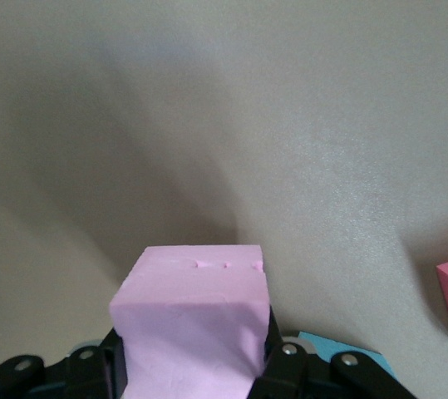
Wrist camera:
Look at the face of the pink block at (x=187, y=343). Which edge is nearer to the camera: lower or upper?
Upper

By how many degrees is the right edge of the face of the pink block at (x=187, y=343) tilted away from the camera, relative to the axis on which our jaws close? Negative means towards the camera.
-3

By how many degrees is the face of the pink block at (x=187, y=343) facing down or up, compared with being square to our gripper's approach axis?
7° down

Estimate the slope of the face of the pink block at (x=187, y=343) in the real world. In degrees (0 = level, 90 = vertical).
1°

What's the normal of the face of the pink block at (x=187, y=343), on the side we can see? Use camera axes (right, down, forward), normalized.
x=-0.03, y=0.23, z=-0.97

